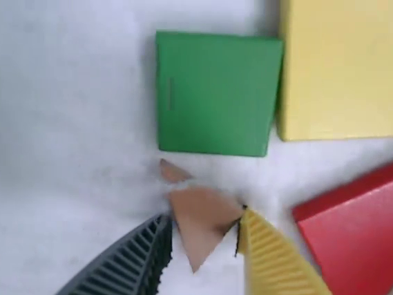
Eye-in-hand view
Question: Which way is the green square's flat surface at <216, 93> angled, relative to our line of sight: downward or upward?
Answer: Down

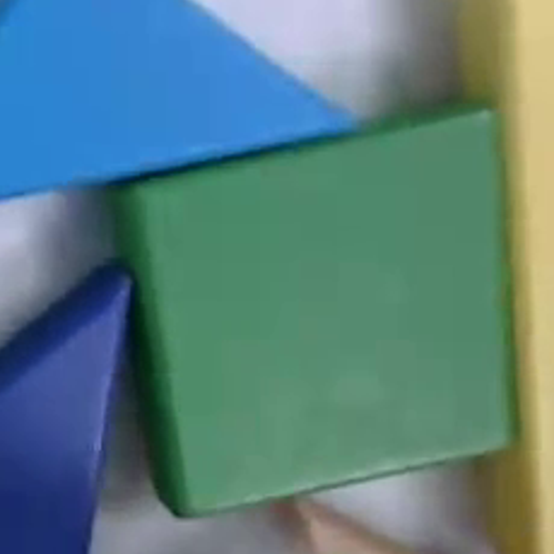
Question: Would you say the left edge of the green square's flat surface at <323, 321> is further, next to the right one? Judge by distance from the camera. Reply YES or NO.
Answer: NO

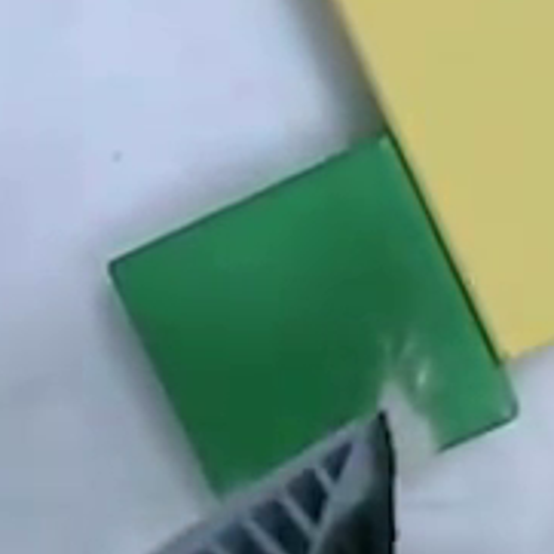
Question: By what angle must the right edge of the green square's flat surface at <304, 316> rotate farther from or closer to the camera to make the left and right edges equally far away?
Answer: Turn it 8 degrees farther from the camera

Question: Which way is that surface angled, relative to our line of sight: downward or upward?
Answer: Down

